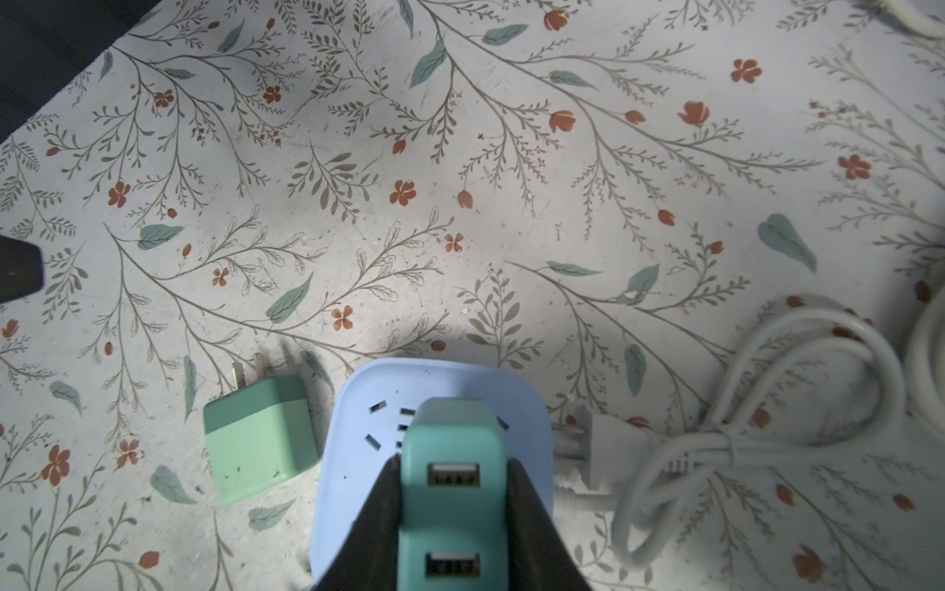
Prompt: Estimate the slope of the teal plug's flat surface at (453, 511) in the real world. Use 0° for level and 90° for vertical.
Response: 8°

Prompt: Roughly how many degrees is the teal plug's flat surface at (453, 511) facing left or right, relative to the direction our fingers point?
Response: left by 2°

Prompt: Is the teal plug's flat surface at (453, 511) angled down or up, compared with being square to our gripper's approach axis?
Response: up

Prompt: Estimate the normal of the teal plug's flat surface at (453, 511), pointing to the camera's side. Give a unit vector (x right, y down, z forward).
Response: x=0.03, y=-0.14, z=-0.99

